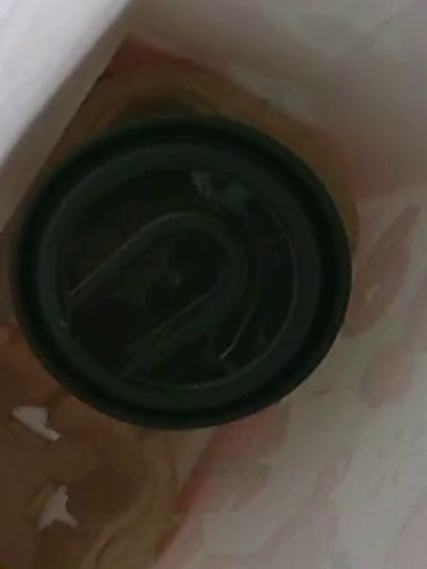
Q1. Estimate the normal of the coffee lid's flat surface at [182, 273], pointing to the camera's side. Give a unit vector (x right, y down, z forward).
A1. [0.17, 0.08, -0.98]

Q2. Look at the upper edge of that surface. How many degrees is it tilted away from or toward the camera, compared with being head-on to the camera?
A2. toward by 4 deg

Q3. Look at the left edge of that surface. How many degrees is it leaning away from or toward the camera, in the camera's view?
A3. toward by 8 deg

